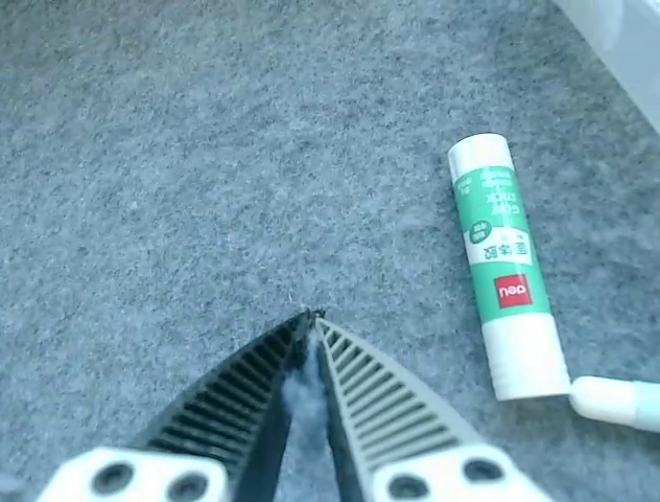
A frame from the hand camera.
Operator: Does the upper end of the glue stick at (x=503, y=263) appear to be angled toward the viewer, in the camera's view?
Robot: nope
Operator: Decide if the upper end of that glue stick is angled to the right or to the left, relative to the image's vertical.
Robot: left
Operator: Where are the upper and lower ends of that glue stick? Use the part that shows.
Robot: (x=474, y=136) and (x=533, y=397)
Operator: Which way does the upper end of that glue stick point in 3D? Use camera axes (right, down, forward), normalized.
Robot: [-0.09, -0.94, 0.34]
